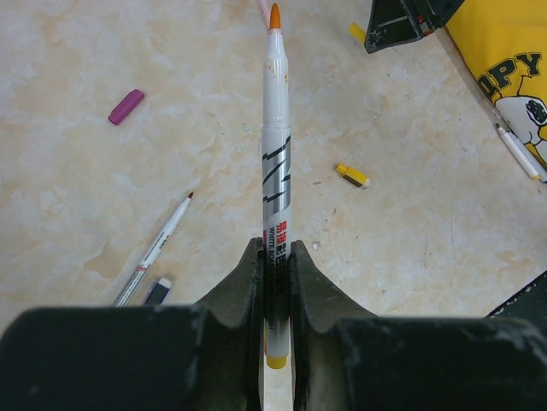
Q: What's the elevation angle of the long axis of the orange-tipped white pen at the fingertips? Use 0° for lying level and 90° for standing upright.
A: 26°
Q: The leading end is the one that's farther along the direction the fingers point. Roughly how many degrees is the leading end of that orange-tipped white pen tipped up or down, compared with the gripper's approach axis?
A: up by 56°
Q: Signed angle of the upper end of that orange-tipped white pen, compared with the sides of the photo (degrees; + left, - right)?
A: 1
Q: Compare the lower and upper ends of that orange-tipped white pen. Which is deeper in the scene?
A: the lower end
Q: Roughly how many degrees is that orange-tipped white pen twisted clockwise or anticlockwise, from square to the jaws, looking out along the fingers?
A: 0°
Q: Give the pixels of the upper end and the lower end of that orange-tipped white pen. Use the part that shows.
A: (275, 3) and (278, 368)
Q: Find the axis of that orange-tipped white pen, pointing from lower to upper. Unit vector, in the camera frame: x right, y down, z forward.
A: x=-0.01, y=-0.96, z=-0.26
